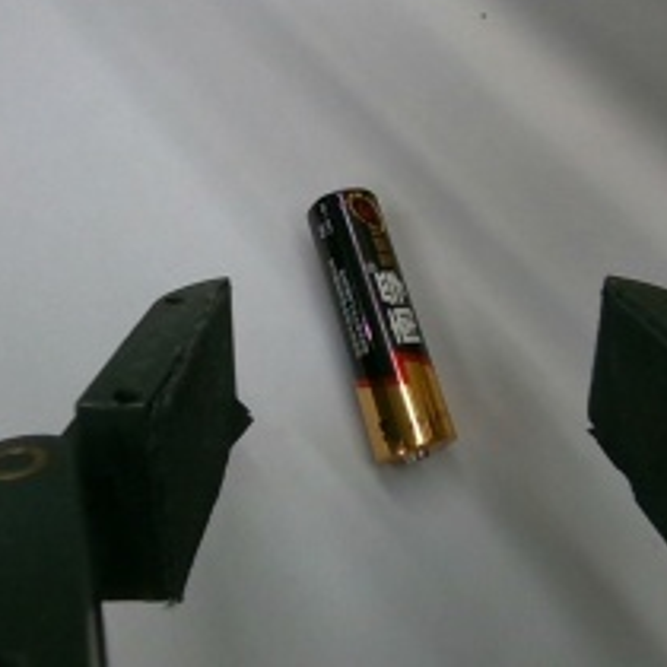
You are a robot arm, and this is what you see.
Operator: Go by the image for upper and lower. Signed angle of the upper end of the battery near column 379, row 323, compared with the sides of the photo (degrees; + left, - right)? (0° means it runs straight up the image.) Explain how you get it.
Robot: Ends: upper column 340, row 190; lower column 418, row 459
Result: 16
